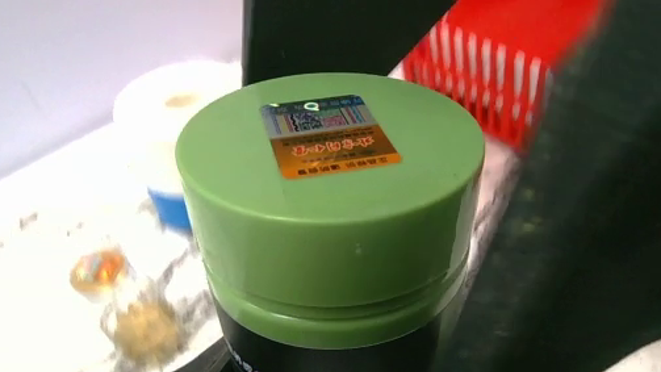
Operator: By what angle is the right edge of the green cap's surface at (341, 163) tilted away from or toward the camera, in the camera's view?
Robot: Toward by 3 degrees
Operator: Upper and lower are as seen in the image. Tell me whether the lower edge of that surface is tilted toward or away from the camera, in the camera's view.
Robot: Toward
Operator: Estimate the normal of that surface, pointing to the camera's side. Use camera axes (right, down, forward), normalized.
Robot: [-0.04, -0.83, -0.56]
